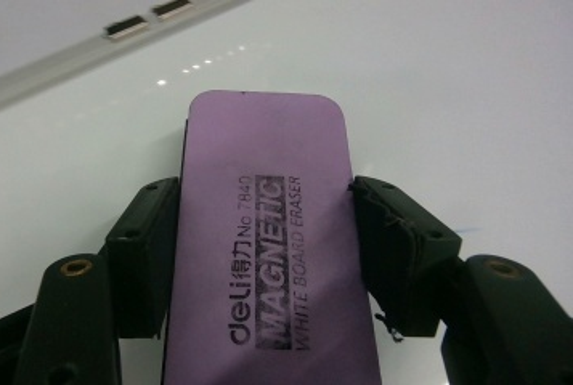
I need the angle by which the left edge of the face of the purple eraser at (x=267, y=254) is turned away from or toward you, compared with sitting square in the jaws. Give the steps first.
Normal (right, down, forward): [0.19, -0.43, -0.88]
Line between the fingertips: [0.99, 0.01, 0.15]
Result: toward me by 3°
